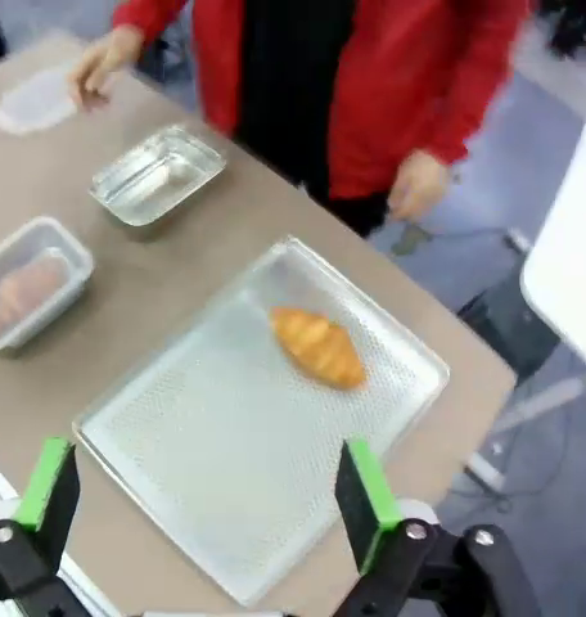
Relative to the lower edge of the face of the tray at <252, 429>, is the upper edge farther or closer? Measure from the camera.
Farther
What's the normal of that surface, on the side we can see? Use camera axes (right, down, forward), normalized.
(0.16, -0.43, -0.89)
